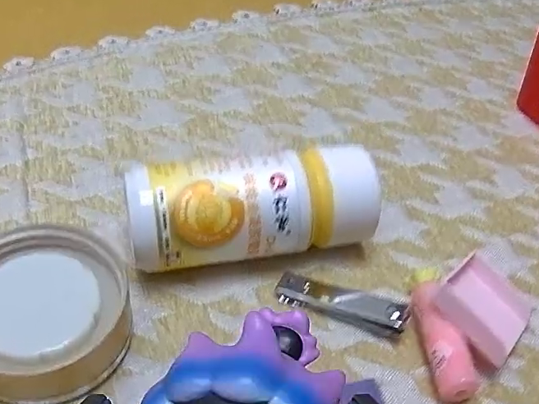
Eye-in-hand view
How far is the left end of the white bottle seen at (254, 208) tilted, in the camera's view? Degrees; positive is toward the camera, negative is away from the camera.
13
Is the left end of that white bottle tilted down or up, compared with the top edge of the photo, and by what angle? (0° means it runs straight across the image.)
down by 9 deg
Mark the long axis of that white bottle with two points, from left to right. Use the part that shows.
(129, 229) and (380, 188)
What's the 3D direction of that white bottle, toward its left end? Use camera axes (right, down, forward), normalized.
(-0.96, 0.16, -0.24)
